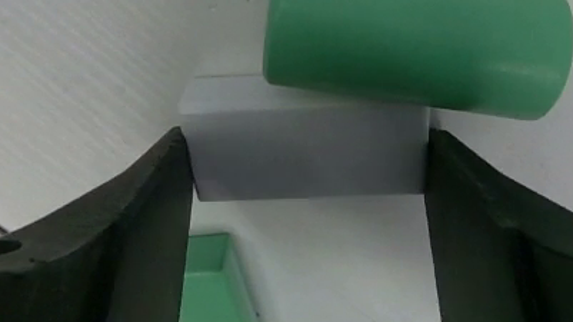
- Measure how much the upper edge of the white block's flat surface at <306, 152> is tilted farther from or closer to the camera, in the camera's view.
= 37° closer to the camera
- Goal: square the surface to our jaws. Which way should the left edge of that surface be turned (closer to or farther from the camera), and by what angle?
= Turn it 1° closer to the camera
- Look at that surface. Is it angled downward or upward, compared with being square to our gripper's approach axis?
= Upward
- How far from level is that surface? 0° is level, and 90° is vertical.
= 2°
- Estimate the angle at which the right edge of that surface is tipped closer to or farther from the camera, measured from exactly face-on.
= 3° closer to the camera
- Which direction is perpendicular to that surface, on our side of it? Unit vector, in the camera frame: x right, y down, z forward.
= (-0.07, 0.62, -0.78)
